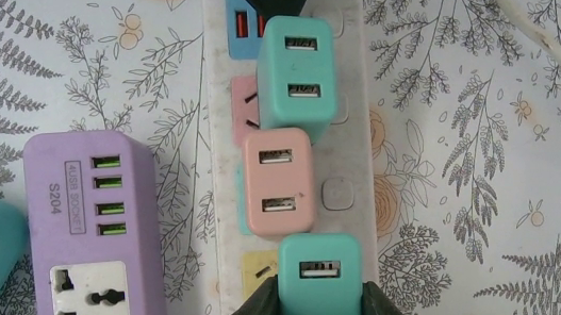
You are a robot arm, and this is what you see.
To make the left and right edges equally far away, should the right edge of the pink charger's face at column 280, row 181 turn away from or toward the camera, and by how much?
turn it 4 deg away from the camera
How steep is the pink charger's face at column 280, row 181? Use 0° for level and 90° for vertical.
4 deg
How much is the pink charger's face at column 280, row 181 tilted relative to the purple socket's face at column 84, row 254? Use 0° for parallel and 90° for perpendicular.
4 deg
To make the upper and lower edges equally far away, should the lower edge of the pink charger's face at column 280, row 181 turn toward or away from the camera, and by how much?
turn it 8 deg away from the camera
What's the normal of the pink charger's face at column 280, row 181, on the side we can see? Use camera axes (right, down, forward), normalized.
(-0.08, -0.19, -0.98)
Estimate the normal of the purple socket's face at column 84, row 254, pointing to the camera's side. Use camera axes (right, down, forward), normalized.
(0.00, -0.17, -0.98)
